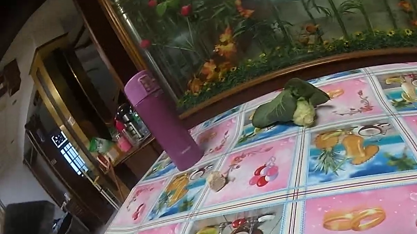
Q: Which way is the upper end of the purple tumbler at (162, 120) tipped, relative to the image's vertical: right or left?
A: Left.
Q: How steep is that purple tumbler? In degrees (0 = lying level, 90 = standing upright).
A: 87°.
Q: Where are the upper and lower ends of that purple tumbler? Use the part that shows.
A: (134, 75) and (192, 165)
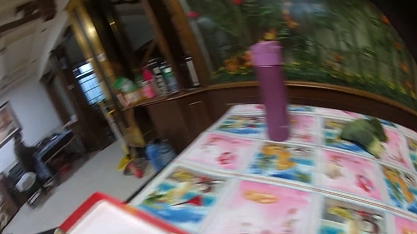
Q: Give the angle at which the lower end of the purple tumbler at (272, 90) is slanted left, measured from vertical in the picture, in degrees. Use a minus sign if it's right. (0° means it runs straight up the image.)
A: -10
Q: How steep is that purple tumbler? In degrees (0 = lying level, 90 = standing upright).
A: 88°.
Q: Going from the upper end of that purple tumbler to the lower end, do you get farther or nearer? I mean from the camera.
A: Farther.
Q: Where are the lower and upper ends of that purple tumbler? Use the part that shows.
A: (278, 141) and (261, 41)
